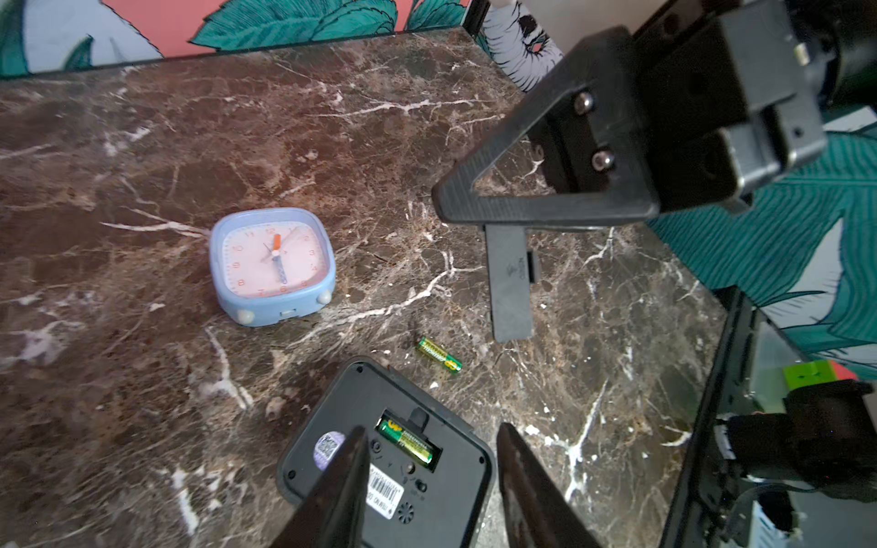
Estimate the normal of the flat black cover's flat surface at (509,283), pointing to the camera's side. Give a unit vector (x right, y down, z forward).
(0.12, 0.08, -0.99)
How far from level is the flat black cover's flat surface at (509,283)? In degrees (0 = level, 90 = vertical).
35°
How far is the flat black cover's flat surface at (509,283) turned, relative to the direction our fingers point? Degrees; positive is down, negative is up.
-23
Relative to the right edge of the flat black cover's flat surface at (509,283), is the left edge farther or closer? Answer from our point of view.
Closer
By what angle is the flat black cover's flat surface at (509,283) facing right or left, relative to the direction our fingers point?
6° right
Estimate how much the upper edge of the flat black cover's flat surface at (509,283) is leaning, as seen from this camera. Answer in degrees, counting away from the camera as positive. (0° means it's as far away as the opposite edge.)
-7
